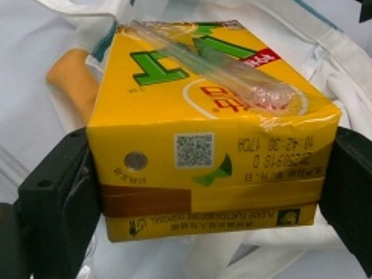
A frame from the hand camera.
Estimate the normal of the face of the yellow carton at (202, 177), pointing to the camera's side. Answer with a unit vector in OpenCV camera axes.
(0.08, 0.45, -0.89)
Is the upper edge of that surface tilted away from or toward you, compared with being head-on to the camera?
toward
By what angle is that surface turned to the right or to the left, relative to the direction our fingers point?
3° right
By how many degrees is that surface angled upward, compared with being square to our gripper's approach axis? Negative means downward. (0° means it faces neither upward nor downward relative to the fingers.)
-6
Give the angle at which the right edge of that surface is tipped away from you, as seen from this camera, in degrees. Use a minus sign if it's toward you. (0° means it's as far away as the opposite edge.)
8
